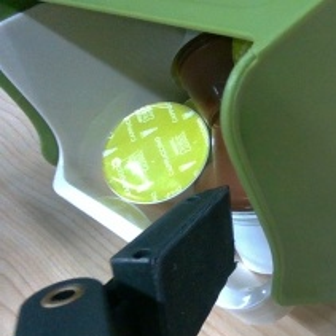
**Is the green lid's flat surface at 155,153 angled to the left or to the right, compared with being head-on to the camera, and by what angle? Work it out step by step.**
Normal (right, down, forward): [-0.46, -0.24, -0.86]
Result: 30° left

